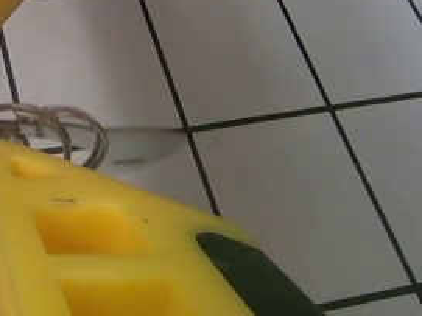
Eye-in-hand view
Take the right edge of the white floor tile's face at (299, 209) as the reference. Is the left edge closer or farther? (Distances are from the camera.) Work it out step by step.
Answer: Normal (right, down, forward): [0.49, -0.22, -0.85]
Result: Closer.
